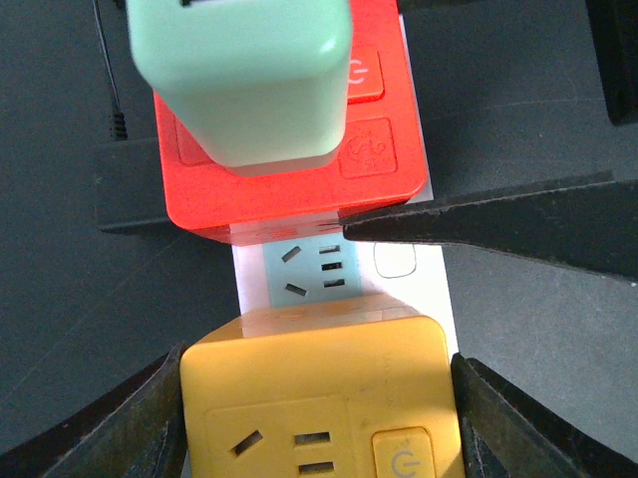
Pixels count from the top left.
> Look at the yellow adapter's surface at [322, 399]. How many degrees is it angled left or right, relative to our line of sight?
Left by 1 degree.
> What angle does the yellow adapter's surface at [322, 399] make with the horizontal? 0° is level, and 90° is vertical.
1 degree.
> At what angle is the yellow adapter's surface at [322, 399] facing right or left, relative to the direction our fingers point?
0 degrees.
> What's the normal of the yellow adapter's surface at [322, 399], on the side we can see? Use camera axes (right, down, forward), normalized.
[-0.02, -0.08, -1.00]
